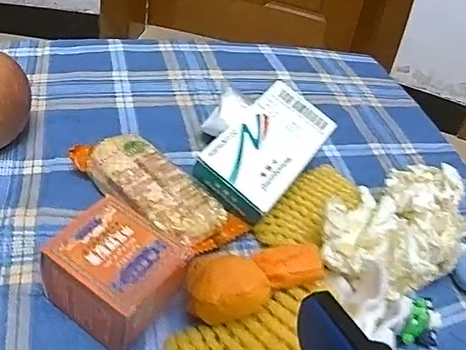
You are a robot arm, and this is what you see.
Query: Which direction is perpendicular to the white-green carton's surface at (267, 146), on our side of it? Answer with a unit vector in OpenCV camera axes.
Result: x=0.27, y=-0.49, z=-0.82
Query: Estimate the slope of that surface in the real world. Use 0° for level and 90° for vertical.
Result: 17 degrees
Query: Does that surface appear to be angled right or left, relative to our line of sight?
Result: Right
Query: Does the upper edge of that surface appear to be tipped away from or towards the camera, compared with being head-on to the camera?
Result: Away
